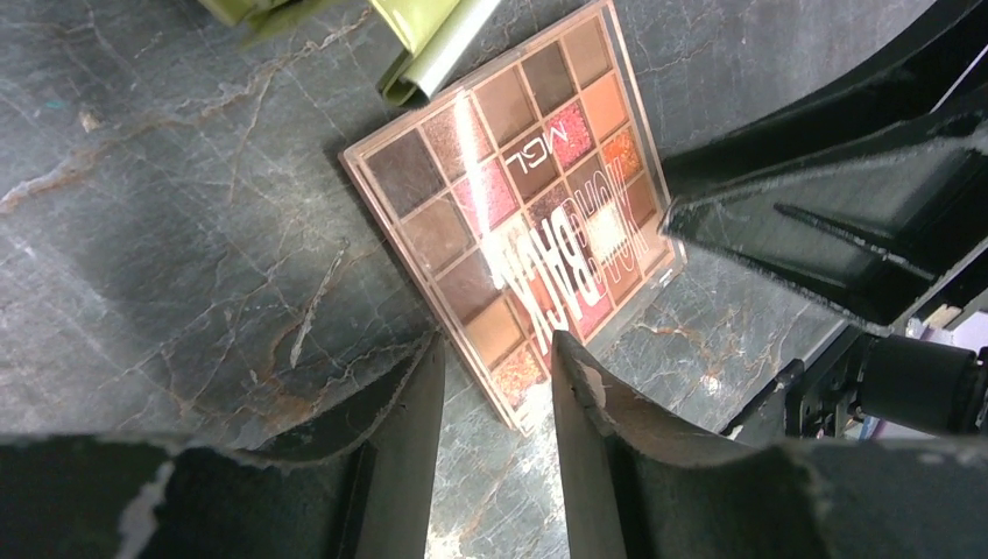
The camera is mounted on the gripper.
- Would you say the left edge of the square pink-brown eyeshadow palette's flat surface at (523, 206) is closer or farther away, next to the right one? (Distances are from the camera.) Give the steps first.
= Normal (right, down, forward): (0.57, 0.16, -0.80)
Result: closer
